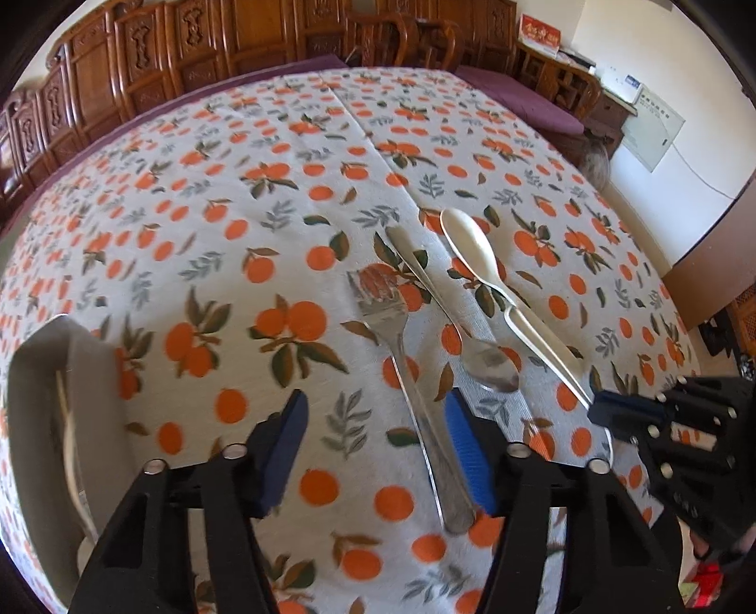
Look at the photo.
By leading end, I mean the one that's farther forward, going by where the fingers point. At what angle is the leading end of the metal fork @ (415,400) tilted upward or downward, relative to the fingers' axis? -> 50 degrees upward
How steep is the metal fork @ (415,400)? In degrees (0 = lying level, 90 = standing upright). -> 0 degrees
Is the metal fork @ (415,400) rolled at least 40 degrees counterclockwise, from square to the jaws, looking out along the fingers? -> no
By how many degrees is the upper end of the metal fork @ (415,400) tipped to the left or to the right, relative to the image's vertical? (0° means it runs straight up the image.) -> 20 degrees to the left
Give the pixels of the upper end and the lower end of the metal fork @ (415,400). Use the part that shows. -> (365,265) and (463,533)
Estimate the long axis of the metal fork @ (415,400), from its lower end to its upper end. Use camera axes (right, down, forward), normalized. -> [-0.31, -0.85, 0.43]
